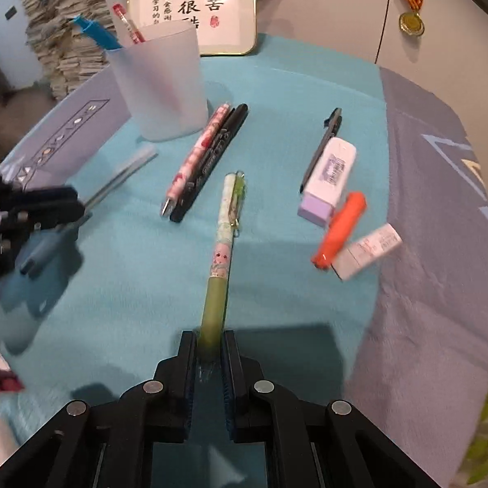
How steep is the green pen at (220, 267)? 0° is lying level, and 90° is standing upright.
2°.
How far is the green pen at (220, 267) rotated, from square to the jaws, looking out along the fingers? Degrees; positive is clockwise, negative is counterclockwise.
11
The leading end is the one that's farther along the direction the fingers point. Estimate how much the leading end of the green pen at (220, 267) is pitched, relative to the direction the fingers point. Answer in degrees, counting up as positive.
54
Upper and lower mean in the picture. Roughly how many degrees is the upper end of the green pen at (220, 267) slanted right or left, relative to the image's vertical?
Right by 9°.
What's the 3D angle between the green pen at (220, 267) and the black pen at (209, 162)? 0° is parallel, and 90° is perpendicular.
15°.
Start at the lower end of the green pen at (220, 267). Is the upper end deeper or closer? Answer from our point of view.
Deeper.
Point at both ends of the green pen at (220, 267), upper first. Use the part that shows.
(235, 171) and (204, 363)
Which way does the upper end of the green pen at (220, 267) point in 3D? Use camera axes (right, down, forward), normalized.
(0.10, -0.87, 0.48)
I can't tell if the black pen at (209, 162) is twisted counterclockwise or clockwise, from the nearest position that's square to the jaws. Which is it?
Clockwise.
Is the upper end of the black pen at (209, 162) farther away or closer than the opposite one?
Farther away.
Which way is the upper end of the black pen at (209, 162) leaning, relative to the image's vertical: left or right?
Right.
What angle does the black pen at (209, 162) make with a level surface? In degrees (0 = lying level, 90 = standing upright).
1°.
